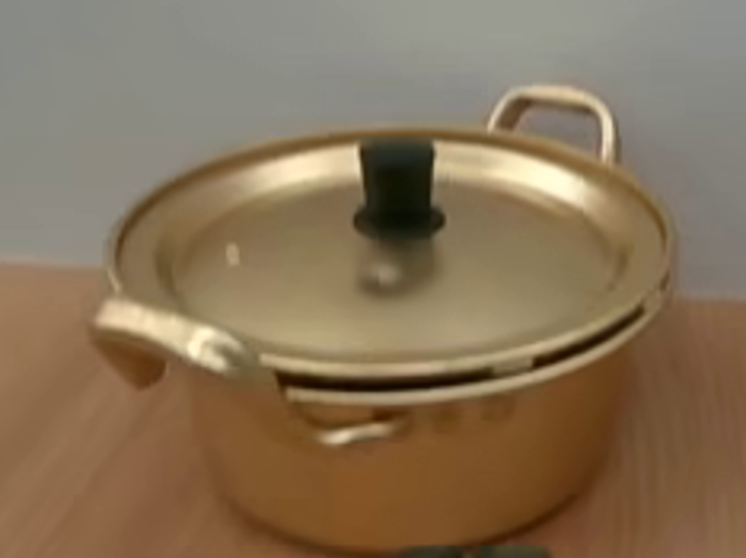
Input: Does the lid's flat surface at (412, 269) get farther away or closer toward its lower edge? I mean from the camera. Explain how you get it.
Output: Normal (right, down, forward): x=-0.06, y=-0.90, z=-0.43
Result: closer
